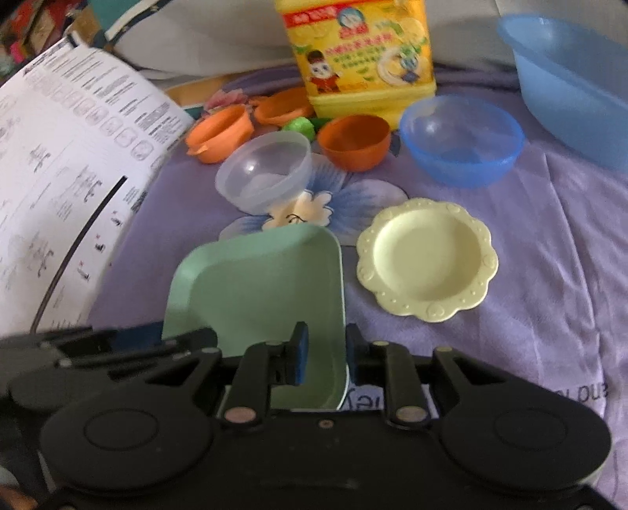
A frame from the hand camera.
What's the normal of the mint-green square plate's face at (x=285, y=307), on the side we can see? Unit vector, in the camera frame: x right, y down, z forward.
x=-0.35, y=-0.50, z=-0.79

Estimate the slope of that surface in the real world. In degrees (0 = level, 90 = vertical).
4 deg

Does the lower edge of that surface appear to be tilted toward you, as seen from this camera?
Yes

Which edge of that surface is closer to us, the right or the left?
Right

